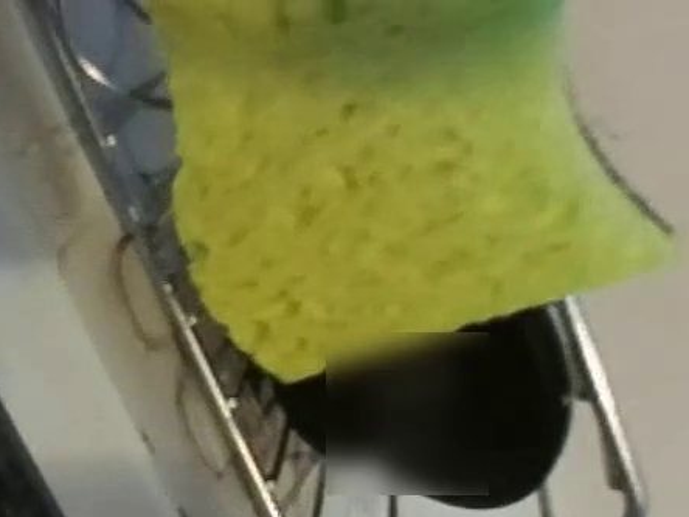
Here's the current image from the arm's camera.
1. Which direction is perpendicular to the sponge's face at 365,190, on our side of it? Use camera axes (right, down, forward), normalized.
x=-0.06, y=0.38, z=-0.92
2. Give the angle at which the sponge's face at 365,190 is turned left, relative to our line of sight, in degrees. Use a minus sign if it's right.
3
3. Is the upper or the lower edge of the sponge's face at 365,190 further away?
Lower
